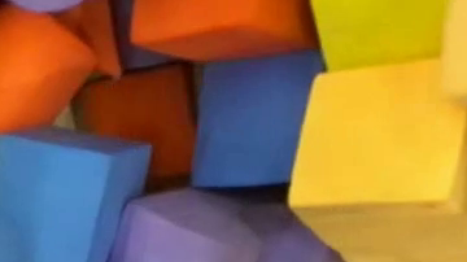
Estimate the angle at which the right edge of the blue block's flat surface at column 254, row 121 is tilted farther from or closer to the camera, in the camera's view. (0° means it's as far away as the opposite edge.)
closer by 22 degrees
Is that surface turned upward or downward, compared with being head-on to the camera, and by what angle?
down by 7 degrees
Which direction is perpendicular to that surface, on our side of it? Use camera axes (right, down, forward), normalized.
x=-0.38, y=0.12, z=-0.92
